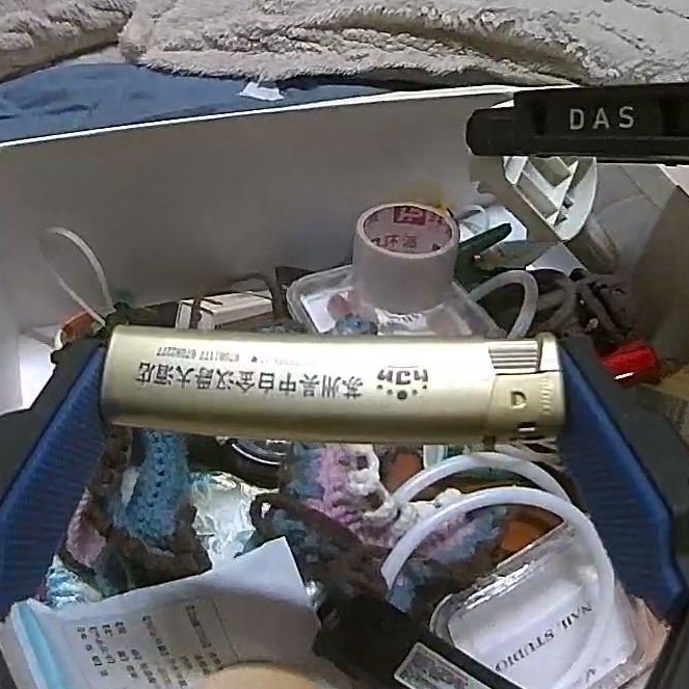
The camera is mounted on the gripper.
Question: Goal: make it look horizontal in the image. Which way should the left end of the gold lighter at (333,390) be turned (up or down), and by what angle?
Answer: Turn it down by 2 degrees.

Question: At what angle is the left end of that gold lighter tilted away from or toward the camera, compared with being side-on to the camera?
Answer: Away from the camera by 3 degrees.

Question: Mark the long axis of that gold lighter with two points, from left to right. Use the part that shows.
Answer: (103,371) and (564,389)

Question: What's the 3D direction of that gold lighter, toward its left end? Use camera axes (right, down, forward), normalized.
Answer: [-1.00, -0.03, 0.03]

